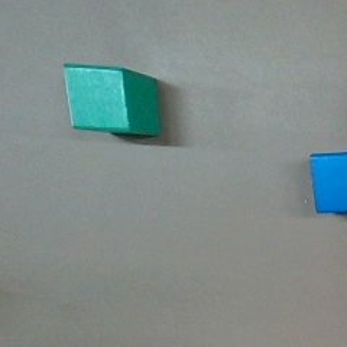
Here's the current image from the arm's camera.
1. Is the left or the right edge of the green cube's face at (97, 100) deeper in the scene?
Left.
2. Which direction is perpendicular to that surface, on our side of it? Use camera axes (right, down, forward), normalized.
[-0.45, 0.02, -0.90]
